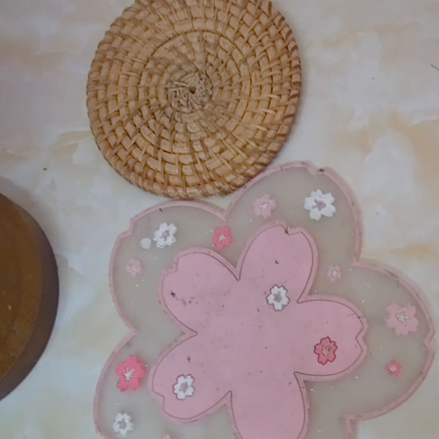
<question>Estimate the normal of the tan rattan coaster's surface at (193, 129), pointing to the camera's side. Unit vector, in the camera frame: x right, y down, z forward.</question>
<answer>[-0.27, -0.42, -0.87]</answer>
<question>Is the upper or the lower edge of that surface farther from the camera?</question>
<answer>the upper edge</answer>
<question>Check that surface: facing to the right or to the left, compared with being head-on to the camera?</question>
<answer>to the left</answer>
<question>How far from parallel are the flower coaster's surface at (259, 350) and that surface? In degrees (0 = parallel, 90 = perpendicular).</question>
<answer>2°</answer>
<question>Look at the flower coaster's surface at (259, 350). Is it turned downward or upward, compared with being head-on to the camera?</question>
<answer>upward</answer>
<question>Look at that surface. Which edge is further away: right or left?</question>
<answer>the left edge</answer>
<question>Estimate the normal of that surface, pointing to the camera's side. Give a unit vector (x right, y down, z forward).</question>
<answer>[-0.27, -0.45, -0.85]</answer>
